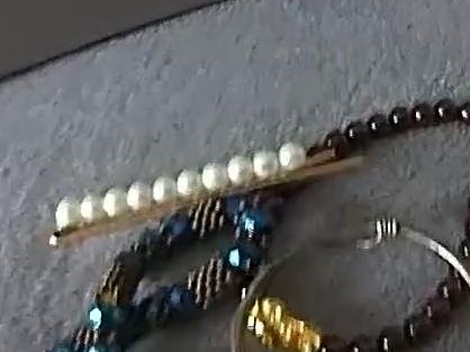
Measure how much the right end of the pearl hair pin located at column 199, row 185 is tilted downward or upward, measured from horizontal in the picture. 15 degrees upward
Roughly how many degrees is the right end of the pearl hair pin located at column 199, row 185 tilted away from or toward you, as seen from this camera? 7 degrees toward me
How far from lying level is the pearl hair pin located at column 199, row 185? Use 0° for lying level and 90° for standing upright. 5 degrees
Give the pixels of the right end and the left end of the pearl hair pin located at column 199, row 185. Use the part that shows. column 353, row 146 and column 45, row 226
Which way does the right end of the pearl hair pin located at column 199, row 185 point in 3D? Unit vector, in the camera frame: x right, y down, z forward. (0.97, -0.25, -0.06)
